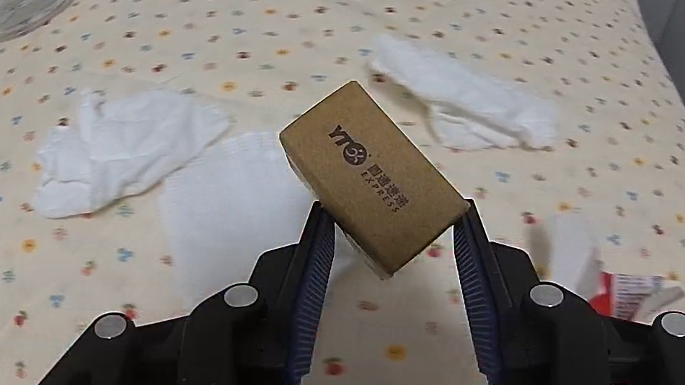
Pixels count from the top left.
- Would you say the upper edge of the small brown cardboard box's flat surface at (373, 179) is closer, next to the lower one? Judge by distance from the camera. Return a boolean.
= false
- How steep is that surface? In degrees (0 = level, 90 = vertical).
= 24 degrees
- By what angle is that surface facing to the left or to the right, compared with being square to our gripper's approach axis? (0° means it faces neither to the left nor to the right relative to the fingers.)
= to the right by 1 degree
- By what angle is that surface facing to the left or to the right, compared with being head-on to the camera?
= 0 degrees
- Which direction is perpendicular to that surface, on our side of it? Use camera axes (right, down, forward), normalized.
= (-0.08, -0.21, -0.97)
